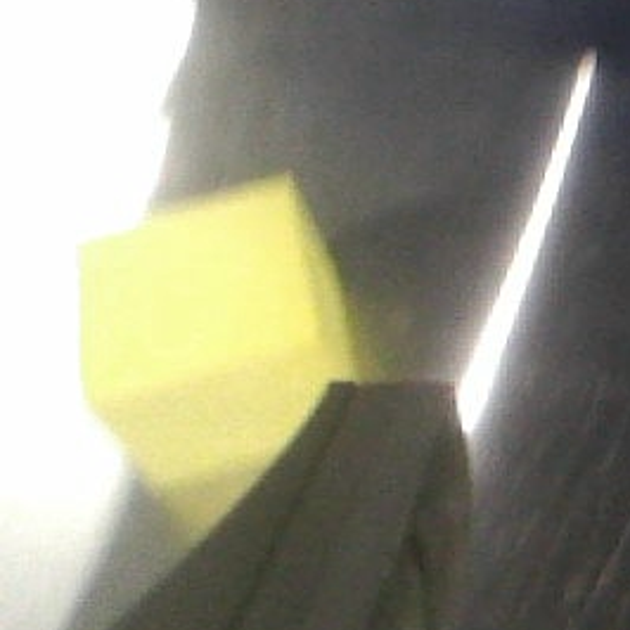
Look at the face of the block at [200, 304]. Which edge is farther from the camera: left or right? left
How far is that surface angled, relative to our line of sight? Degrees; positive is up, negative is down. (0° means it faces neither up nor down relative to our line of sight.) 31
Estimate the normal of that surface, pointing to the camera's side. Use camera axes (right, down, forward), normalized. (-0.21, -0.49, -0.85)
